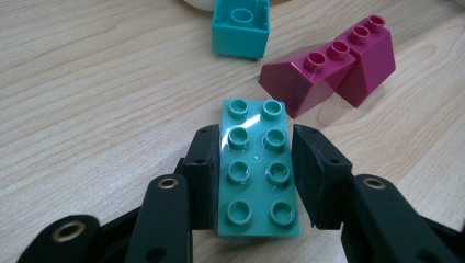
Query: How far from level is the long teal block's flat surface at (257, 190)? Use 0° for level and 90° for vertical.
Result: 3°
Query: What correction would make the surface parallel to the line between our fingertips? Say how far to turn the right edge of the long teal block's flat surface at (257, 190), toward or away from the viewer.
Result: turn it toward the viewer by 4°
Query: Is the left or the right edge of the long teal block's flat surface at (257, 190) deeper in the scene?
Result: right
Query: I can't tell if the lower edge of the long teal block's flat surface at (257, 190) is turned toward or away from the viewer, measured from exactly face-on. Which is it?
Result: toward
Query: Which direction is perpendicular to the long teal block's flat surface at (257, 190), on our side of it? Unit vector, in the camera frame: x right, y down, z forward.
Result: x=0.07, y=-0.55, z=-0.83
